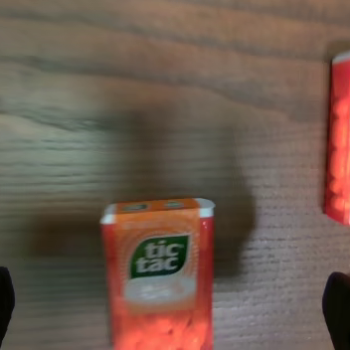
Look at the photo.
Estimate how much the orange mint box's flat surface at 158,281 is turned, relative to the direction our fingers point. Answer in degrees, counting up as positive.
17
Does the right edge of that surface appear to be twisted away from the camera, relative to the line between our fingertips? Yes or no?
Yes.
